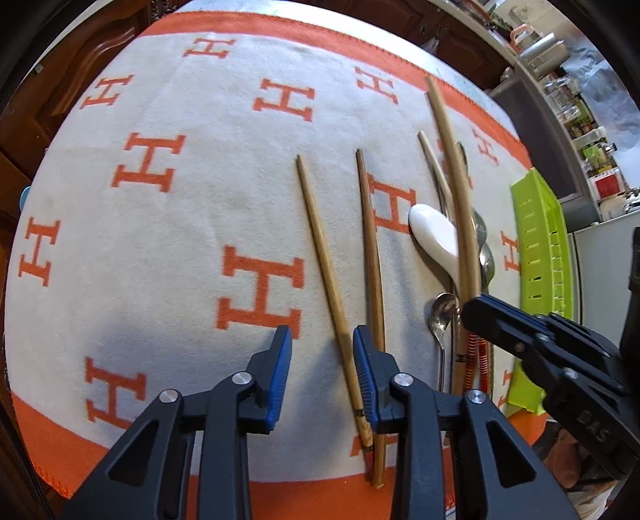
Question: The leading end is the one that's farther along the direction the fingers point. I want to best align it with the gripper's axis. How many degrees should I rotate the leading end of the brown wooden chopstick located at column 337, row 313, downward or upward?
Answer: Turn it 69 degrees downward

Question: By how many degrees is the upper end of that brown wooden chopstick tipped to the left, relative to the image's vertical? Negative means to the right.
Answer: 13

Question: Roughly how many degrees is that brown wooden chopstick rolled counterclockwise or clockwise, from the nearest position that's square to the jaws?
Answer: 14 degrees counterclockwise

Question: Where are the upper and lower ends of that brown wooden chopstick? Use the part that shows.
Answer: column 299, row 155 and column 372, row 469

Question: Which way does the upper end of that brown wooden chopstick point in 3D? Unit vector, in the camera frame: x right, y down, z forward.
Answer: x=-0.23, y=-0.96, z=0.14

